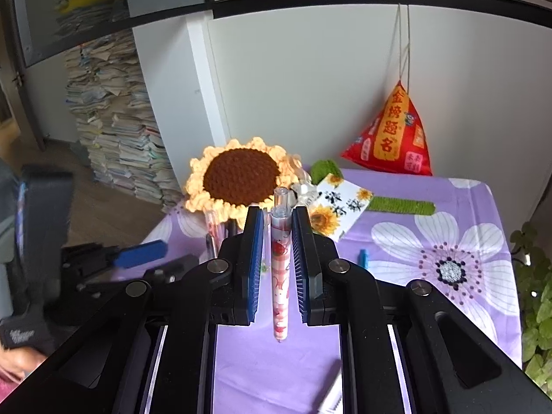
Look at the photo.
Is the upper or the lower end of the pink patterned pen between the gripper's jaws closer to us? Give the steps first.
Ends: upper column 281, row 186; lower column 280, row 341
Axis, lower to upper (right, down, forward): [-0.01, -0.78, -0.62]
Result: The upper end

